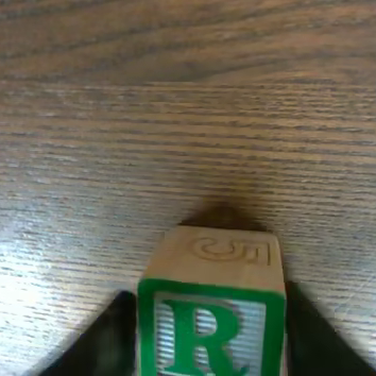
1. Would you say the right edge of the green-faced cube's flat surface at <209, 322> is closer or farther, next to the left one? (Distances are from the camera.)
Closer.
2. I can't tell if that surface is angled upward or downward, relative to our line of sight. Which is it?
Downward.
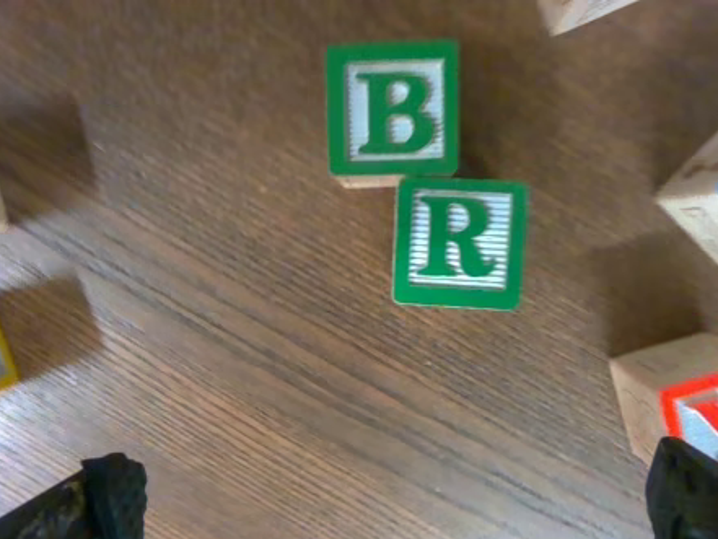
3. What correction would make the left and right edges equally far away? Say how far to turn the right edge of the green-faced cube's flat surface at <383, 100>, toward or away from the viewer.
Turn it away from the viewer by 1°.
